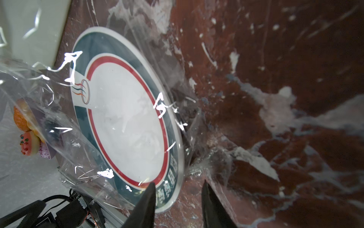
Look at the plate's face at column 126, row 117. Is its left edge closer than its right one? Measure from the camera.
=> No.
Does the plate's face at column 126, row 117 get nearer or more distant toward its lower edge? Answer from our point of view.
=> More distant.
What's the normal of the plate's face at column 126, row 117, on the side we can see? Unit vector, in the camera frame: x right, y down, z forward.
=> [-0.52, 0.28, -0.81]
